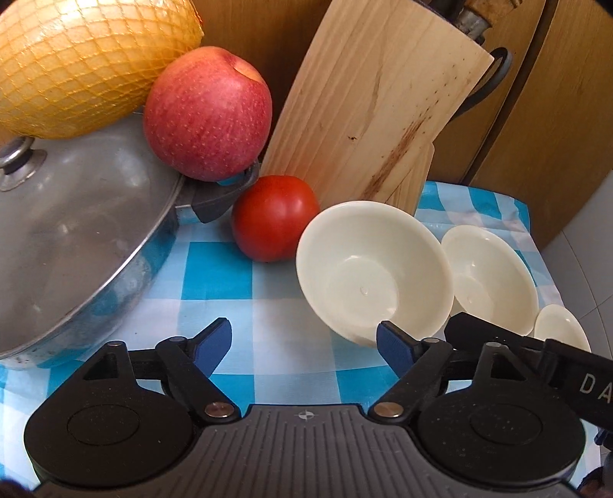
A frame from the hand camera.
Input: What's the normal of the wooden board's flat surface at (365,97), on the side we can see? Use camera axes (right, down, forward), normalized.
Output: [-0.10, 0.76, -0.64]
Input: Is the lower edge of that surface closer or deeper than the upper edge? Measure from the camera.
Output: Deeper
